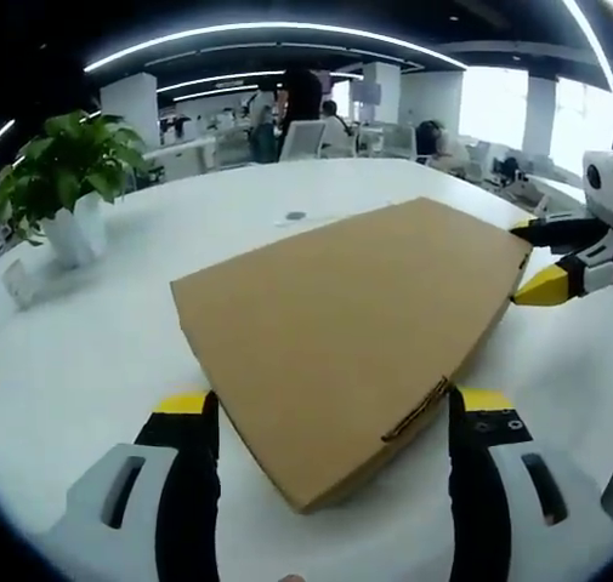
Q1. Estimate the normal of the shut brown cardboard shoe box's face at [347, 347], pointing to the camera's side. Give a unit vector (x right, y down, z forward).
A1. (-0.03, -0.77, -0.64)

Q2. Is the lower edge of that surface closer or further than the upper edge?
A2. Closer

